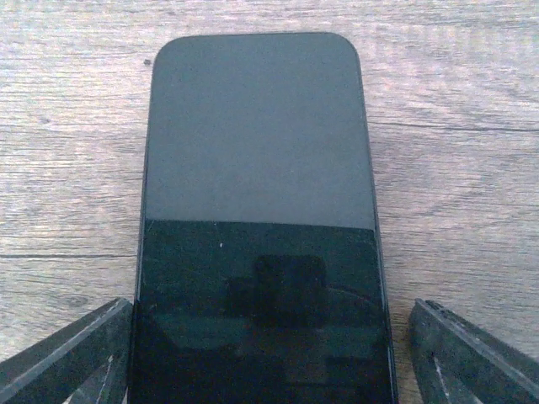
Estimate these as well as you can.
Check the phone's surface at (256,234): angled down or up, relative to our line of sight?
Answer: Up
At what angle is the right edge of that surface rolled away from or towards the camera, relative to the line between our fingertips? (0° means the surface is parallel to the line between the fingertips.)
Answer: Away from the camera by 1°
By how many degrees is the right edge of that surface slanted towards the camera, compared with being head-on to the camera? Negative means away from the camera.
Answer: 2
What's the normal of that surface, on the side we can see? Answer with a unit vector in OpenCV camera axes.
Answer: x=0.01, y=-0.24, z=-0.97
